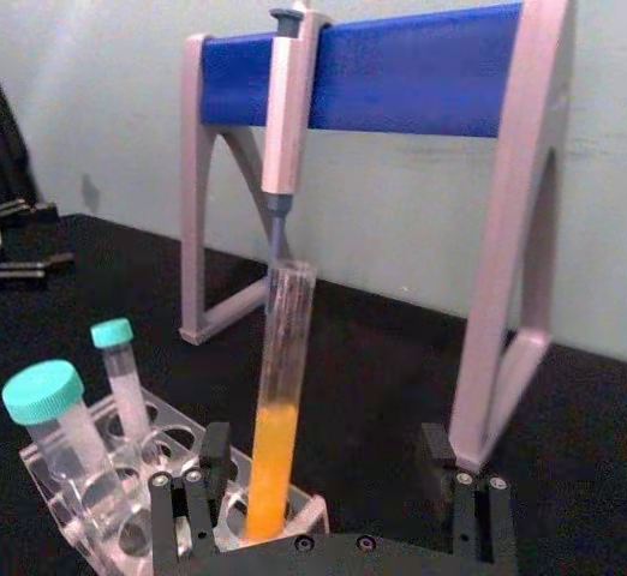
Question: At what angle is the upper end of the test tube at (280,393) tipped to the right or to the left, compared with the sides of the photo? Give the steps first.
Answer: Ends: upper (296,261); lower (261,543)
Result: 7° right.

